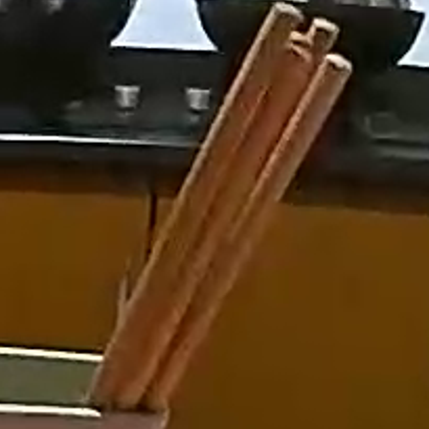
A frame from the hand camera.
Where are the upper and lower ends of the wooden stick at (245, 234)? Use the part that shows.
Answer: (342, 55) and (148, 415)
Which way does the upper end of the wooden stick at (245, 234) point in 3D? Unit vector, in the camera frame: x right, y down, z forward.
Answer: [0.42, -0.80, -0.42]
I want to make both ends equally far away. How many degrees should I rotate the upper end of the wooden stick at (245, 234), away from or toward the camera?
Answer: Turn it 26 deg away from the camera
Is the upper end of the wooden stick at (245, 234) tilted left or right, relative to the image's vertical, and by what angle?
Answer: 28 deg right
